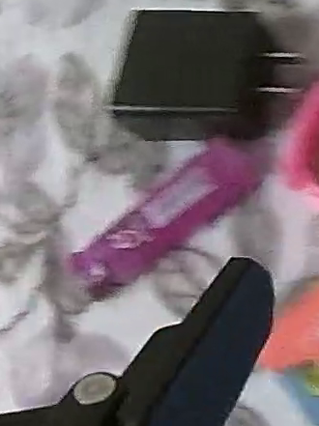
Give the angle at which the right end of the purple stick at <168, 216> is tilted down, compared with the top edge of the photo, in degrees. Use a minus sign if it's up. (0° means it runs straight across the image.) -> -39
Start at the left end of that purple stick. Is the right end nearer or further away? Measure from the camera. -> nearer
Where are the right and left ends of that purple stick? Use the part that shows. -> <257, 145> and <81, 287>
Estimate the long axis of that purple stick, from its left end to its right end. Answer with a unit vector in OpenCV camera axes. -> x=0.73, y=-0.56, z=-0.39
